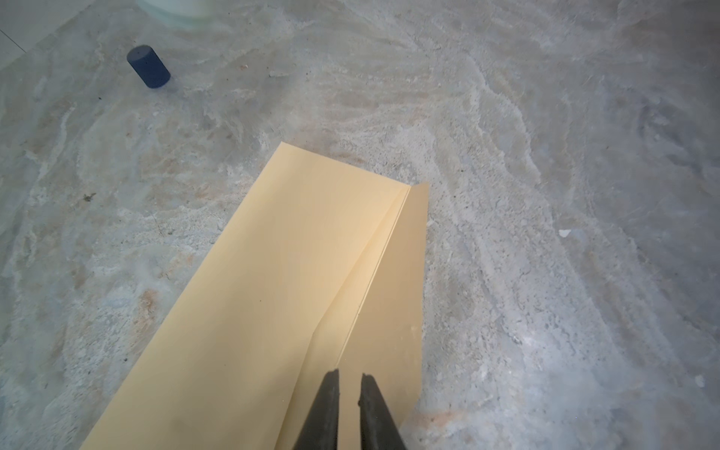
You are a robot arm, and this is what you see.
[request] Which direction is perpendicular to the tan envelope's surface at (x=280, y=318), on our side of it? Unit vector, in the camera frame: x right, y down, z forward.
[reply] (-0.08, -0.46, -0.89)
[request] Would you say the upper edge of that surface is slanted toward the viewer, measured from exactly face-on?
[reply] no
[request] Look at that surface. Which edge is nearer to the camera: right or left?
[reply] right
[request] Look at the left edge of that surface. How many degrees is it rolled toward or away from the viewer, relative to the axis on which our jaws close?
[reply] 7° away
